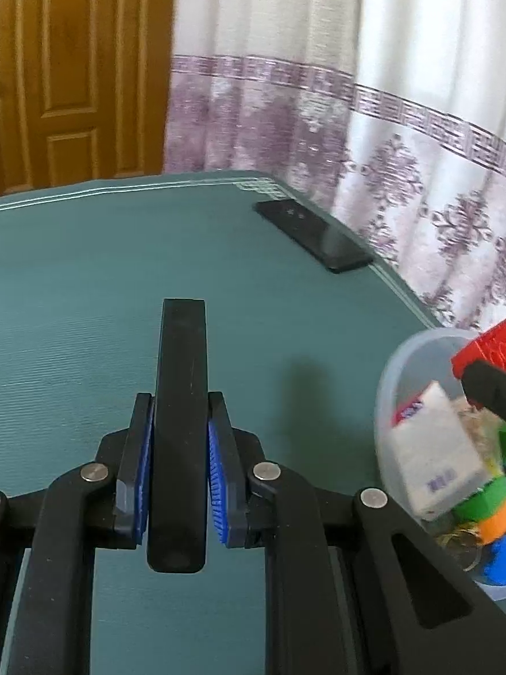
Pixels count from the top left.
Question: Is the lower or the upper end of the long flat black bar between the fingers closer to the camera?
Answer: Lower

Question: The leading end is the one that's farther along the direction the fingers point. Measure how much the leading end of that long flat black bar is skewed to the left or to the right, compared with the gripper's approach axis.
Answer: Right by 2 degrees

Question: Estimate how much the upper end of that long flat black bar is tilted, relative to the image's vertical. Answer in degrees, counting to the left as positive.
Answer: -1

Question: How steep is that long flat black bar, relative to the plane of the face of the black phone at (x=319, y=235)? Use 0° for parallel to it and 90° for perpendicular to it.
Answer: 7 degrees

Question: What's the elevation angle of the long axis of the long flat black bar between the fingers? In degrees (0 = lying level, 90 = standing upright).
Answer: 7 degrees

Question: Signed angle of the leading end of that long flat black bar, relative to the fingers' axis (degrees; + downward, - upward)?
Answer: -34

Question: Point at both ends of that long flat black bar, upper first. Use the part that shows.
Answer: (x=182, y=299) and (x=176, y=573)

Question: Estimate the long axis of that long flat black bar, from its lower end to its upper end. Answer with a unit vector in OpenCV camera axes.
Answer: [-0.11, -0.80, 0.59]

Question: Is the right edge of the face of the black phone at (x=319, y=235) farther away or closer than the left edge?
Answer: Farther away

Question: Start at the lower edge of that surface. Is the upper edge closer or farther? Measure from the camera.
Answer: Farther

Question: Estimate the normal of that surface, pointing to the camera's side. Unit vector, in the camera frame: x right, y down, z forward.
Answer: [0.19, -0.70, -0.69]

